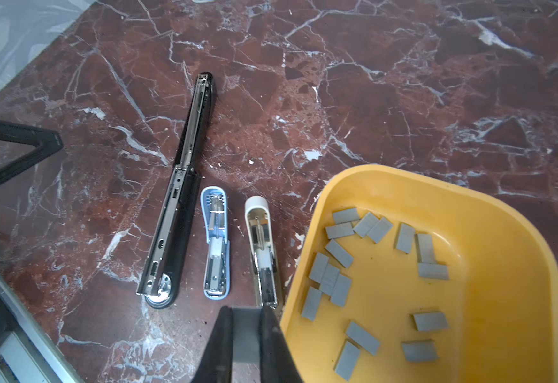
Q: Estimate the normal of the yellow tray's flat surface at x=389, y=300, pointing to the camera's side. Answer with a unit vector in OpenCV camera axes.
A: [0.01, -0.36, -0.93]
